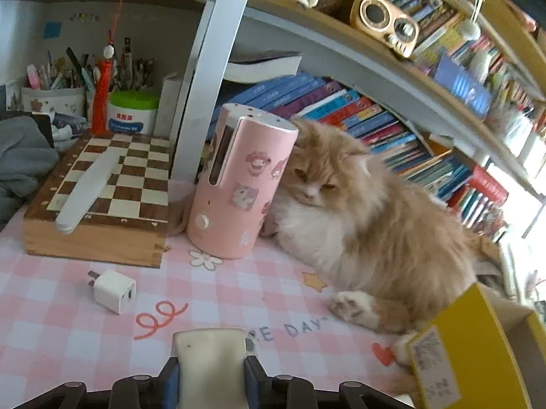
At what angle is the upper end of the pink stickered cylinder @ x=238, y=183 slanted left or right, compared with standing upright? 1° right
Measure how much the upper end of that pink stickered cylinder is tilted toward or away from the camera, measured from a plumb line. 1° away
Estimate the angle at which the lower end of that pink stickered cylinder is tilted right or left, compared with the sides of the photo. 21° left
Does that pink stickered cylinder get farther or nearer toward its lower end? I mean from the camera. Farther
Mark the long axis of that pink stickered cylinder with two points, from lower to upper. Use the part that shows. x=211, y=255 and x=266, y=111
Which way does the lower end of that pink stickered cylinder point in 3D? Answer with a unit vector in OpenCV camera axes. (-0.39, 0.83, 0.39)
